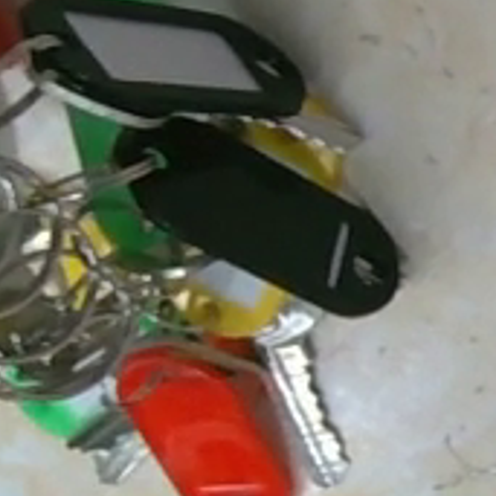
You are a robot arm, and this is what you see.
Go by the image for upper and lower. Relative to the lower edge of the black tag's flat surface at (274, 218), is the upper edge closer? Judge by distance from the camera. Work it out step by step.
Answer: Normal (right, down, forward): [0.45, -0.17, -0.88]
Result: No
